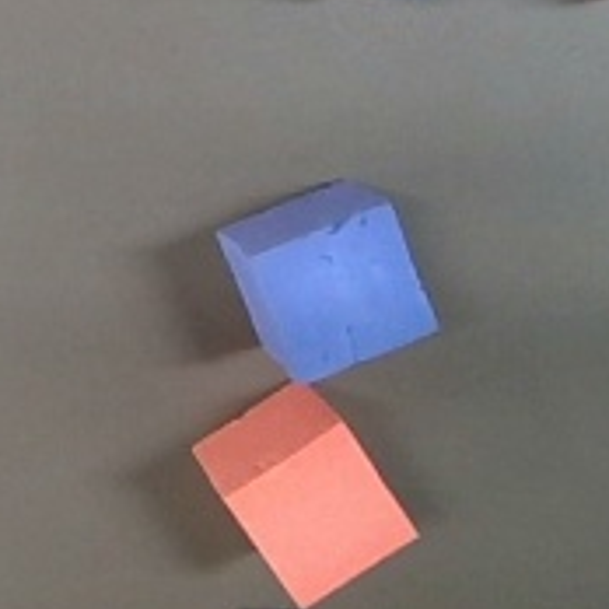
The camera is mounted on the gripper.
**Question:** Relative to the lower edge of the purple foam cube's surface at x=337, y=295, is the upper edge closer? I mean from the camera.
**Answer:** yes

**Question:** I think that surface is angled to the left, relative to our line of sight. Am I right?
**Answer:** no

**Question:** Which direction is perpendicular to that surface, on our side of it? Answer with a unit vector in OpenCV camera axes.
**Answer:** (0.28, 0.22, -0.94)

